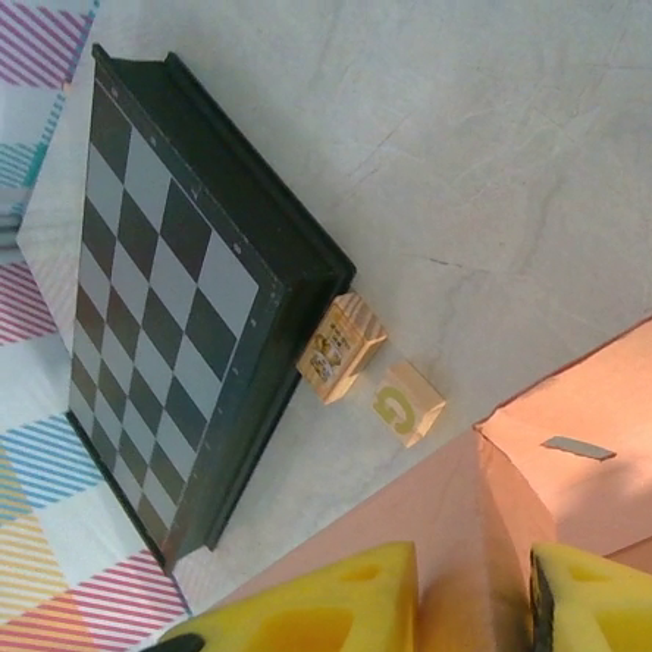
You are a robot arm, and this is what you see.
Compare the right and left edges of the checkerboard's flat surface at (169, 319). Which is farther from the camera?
the left edge

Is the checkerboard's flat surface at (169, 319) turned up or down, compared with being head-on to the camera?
down

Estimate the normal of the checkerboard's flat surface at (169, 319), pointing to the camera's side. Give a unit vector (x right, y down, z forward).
[-0.76, 0.26, -0.60]

